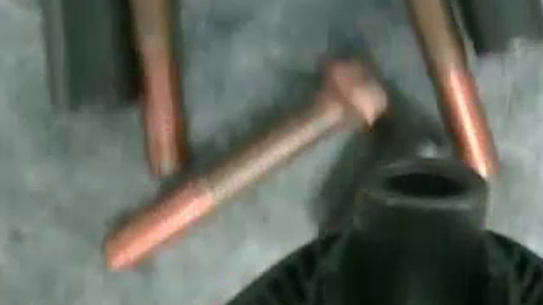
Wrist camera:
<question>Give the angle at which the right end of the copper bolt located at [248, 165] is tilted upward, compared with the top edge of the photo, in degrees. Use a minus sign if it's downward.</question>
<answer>33</answer>
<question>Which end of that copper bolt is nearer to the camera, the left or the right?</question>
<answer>The right end</answer>
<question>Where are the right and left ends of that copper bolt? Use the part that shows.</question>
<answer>[377, 80] and [104, 260]</answer>
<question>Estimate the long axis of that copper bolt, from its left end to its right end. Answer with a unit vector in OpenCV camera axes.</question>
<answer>(0.81, -0.54, -0.22)</answer>
